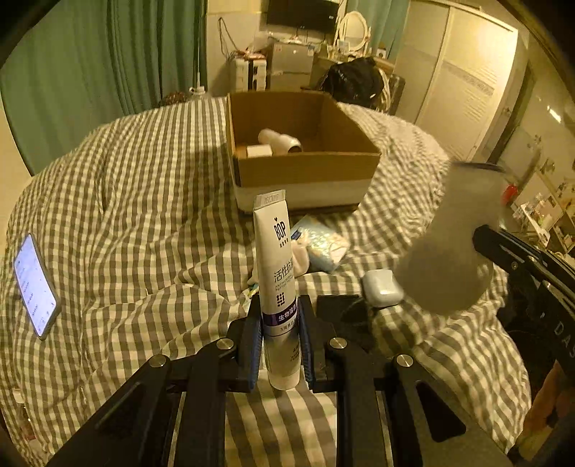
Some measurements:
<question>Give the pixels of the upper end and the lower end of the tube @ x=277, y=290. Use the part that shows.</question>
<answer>x=268, y=191 and x=287, y=389</answer>
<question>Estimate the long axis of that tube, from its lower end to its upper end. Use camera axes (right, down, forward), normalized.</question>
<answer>[-0.07, -0.97, -0.22]</answer>
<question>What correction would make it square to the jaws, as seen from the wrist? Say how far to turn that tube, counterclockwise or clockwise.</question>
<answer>turn it 5 degrees CW</answer>
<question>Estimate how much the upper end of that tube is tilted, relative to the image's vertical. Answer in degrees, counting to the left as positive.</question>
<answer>5</answer>
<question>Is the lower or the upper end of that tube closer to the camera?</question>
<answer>upper</answer>
